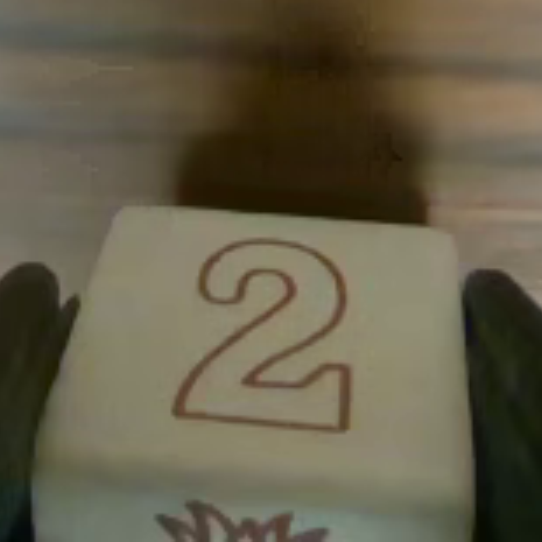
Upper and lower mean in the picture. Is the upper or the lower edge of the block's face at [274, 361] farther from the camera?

upper

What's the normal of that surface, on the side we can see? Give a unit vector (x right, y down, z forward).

x=0.00, y=-0.74, z=-0.68

